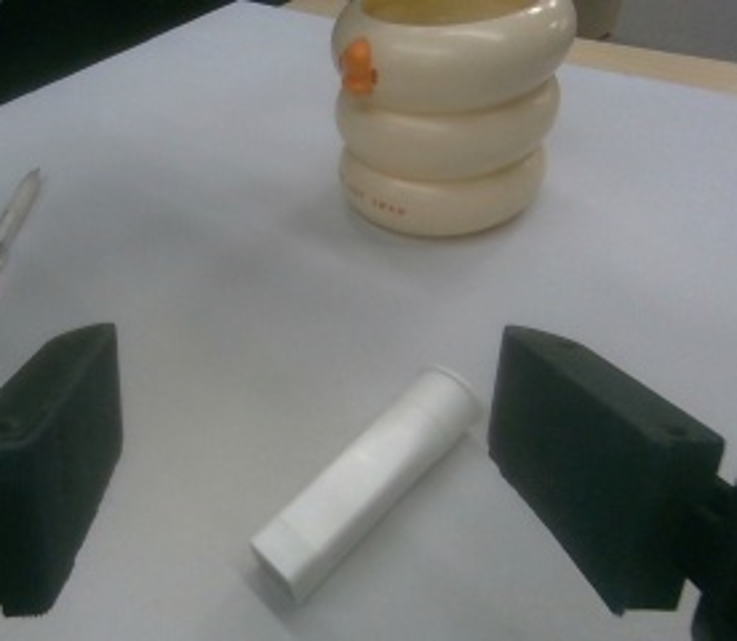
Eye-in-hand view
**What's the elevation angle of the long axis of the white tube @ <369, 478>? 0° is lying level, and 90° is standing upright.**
3 deg

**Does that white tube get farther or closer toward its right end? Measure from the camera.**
farther

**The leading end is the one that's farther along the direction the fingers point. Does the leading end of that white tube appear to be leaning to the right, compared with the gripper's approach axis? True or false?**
true

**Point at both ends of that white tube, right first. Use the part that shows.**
<465, 385> and <270, 574>

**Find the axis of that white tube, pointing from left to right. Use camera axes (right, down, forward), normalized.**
x=0.67, y=-0.56, z=0.49

